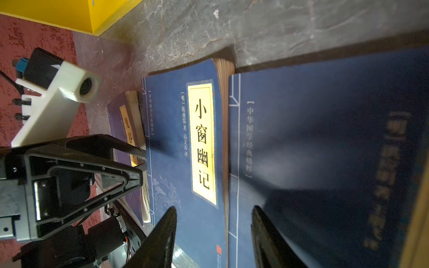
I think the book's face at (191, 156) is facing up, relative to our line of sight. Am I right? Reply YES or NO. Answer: NO
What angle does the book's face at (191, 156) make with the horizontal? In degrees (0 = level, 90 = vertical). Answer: 2°.
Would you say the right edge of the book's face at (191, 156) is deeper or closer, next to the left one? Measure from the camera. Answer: Closer.
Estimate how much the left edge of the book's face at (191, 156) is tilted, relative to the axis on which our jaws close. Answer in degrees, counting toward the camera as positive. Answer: -43
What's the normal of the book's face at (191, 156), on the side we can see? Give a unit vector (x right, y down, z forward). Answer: [-0.66, 0.16, -0.73]
